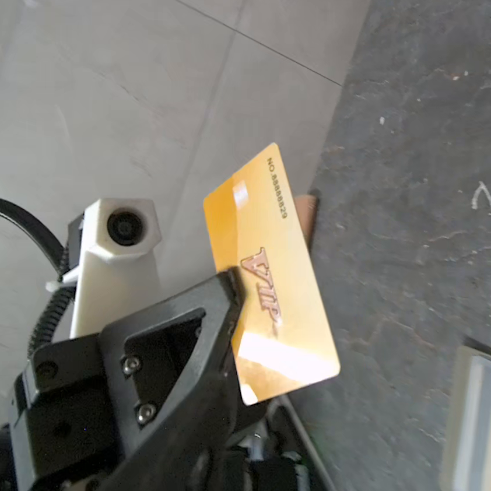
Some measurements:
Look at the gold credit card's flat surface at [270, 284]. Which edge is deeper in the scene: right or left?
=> left
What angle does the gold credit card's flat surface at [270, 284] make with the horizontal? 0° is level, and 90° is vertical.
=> 21 degrees
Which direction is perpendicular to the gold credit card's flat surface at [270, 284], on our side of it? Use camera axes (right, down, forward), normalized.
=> (-0.79, -0.01, -0.62)
